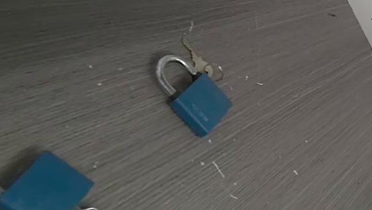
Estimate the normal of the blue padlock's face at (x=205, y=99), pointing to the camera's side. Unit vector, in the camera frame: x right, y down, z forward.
x=0.50, y=-0.40, z=-0.77
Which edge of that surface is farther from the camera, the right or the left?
right
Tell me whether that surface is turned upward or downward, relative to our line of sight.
up
